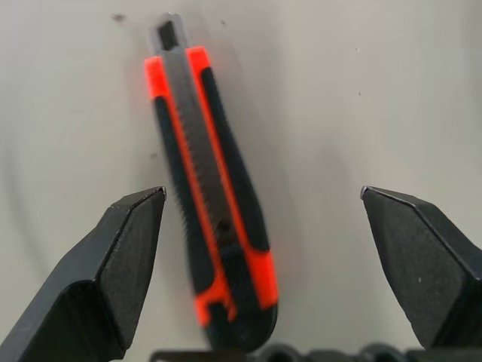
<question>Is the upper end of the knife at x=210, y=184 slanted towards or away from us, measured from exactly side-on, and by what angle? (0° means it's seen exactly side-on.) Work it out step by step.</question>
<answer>Ends: upper x=167, y=14; lower x=253, y=350
Axis, lower to upper (right, down, forward): x=-0.25, y=-0.97, z=0.04
Result: 4° away.</answer>
